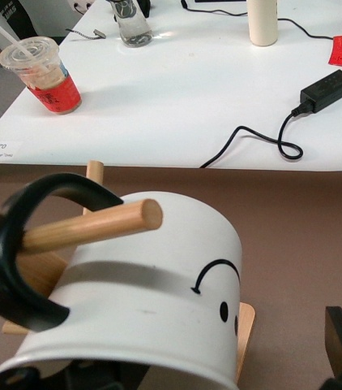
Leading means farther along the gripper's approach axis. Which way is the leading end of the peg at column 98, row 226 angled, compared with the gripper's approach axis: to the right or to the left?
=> left
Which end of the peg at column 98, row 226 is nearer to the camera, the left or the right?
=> right
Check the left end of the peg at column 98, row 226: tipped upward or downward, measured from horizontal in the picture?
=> down
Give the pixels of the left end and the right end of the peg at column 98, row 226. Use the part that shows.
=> column 20, row 244 and column 162, row 211
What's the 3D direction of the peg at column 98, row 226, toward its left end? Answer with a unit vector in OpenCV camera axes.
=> [-0.76, 0.20, 0.61]
